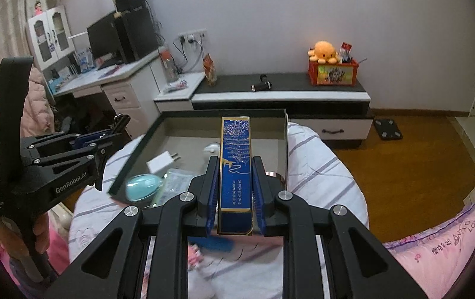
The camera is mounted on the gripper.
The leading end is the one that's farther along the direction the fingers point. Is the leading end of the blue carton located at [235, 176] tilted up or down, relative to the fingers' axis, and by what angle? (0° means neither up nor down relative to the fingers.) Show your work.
Ends: upper [236, 116]; lower [235, 234]
Axis, lower to upper (right, down, forward): [0.00, -0.90, 0.44]
Fingers: [-0.02, -0.42, 0.90]
Result: 38° up
